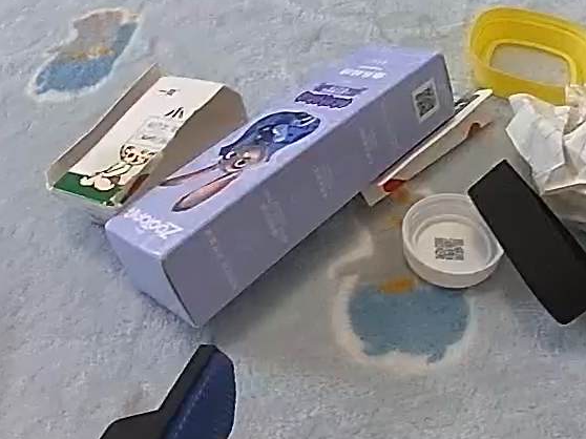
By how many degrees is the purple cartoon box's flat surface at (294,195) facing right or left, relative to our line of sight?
right by 40 degrees
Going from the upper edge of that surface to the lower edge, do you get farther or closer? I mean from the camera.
farther
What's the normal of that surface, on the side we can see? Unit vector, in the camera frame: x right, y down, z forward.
x=0.64, y=0.20, z=-0.75
